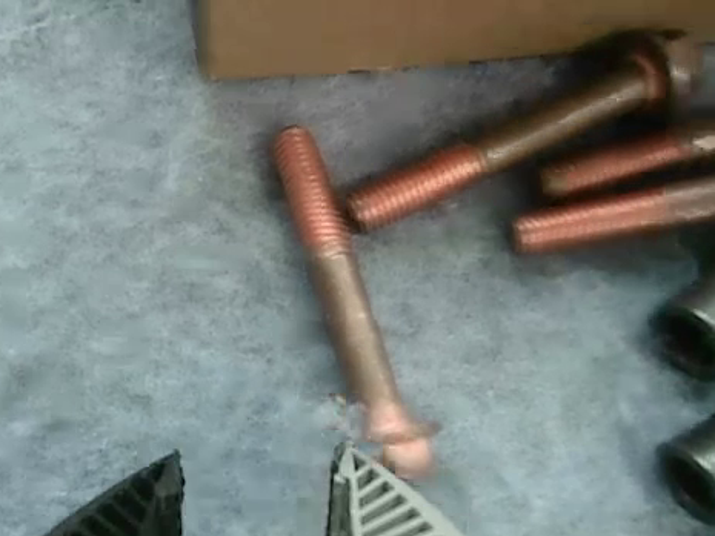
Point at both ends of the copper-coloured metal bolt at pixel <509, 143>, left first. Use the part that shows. <351, 218> and <700, 53>
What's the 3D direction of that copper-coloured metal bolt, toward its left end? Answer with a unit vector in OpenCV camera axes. [-0.89, 0.41, -0.20]
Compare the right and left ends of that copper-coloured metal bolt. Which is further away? right
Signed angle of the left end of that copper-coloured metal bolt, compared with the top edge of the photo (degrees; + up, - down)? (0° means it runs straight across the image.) -25
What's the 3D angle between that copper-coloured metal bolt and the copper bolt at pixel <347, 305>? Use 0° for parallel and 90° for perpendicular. 82 degrees
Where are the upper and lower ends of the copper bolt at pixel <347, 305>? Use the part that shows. <286, 128> and <408, 479>
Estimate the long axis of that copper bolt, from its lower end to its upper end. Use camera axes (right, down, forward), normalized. [-0.33, -0.89, 0.31]
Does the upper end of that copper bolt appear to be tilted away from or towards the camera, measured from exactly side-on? away
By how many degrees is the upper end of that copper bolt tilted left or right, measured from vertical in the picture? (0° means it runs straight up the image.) 19 degrees left
